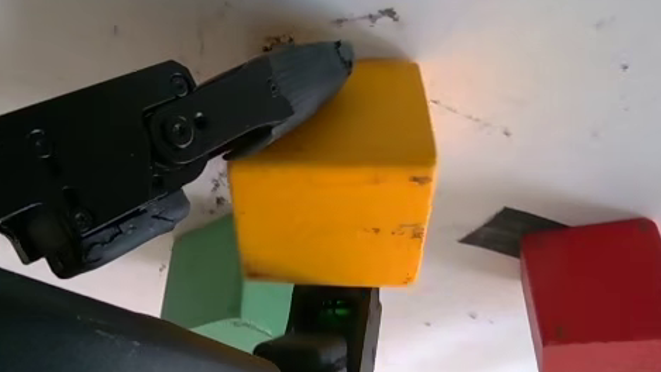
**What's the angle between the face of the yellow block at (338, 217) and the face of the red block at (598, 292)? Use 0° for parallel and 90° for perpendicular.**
78°.

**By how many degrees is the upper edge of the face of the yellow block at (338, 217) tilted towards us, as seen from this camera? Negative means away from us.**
42

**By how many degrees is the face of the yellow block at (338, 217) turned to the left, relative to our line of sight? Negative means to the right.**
-1

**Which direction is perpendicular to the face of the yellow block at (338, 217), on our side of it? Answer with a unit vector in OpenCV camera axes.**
[0.01, 0.62, -0.78]

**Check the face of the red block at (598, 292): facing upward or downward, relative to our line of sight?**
Up.

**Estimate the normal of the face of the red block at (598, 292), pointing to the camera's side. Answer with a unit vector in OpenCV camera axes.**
[-0.28, -0.59, -0.75]

